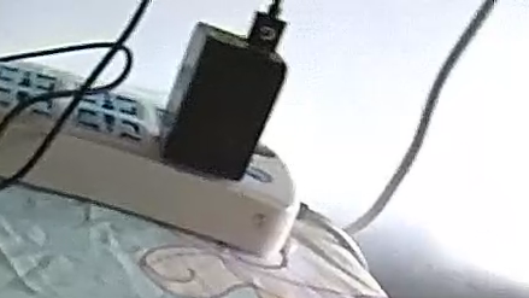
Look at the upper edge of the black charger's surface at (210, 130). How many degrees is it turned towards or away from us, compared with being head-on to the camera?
20 degrees towards us
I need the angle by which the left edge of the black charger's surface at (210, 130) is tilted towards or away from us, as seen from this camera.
5 degrees towards us
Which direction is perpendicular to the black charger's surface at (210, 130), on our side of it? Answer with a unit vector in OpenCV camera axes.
(0.13, 0.36, -0.92)
